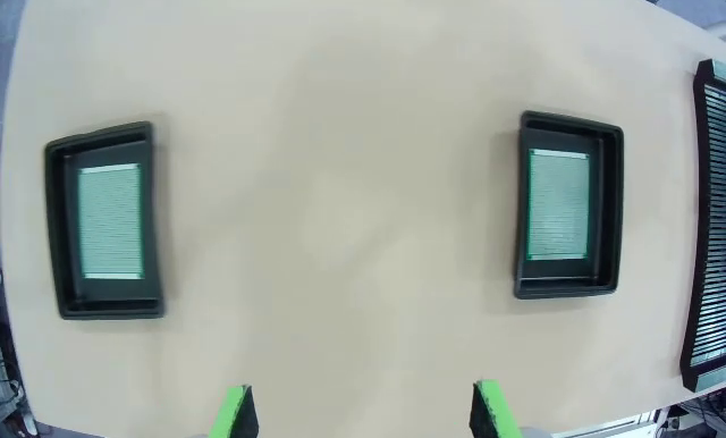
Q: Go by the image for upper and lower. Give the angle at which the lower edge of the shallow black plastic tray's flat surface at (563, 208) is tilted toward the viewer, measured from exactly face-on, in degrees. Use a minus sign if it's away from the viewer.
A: -3
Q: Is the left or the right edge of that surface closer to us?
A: Left
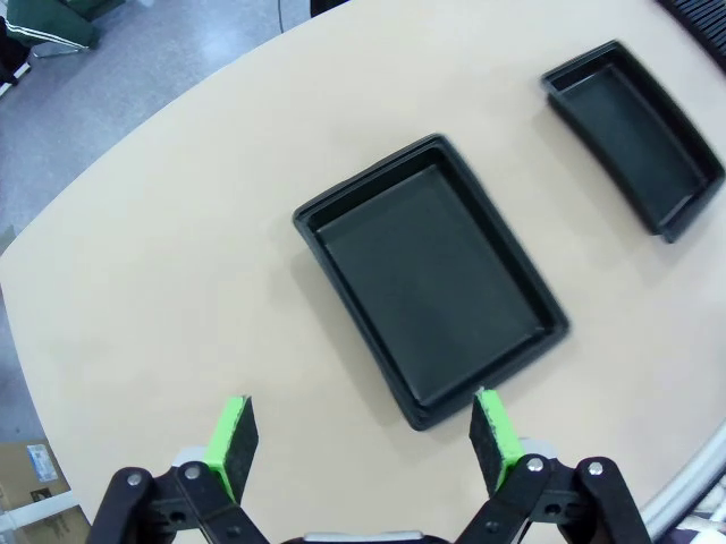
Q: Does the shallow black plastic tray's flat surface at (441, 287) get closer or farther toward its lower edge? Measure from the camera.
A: Closer
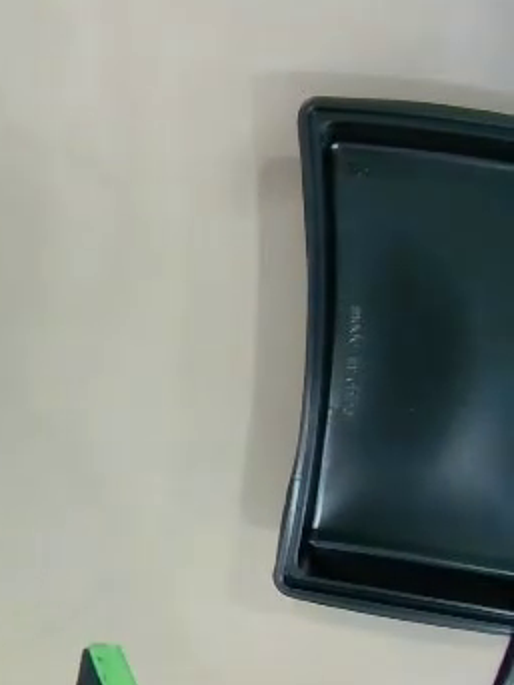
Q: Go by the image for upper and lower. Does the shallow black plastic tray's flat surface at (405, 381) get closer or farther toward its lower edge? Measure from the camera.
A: Farther
